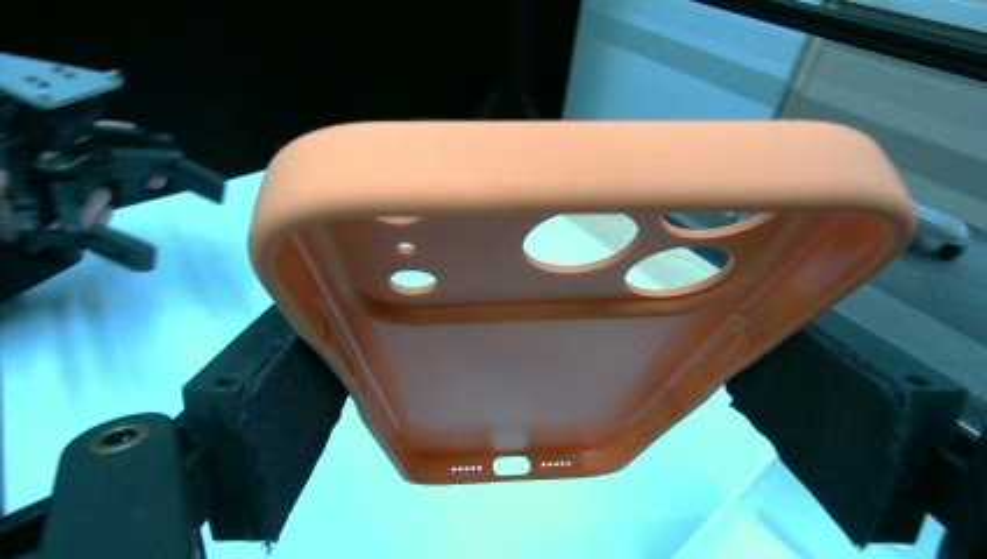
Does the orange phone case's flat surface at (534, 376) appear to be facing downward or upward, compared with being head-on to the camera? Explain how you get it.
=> Normal (right, down, forward): x=0.02, y=0.84, z=-0.54
Result: down
